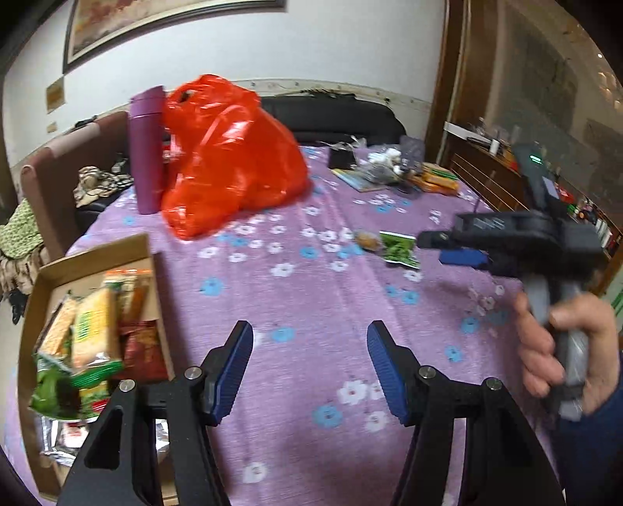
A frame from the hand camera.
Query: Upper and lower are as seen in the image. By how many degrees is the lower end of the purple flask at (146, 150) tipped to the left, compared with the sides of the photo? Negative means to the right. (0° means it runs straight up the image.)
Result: -3
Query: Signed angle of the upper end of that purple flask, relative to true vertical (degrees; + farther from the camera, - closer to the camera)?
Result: 7
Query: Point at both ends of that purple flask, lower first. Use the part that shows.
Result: (153, 213) and (146, 87)
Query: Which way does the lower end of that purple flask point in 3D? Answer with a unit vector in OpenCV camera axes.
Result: (-0.10, 0.86, 0.51)
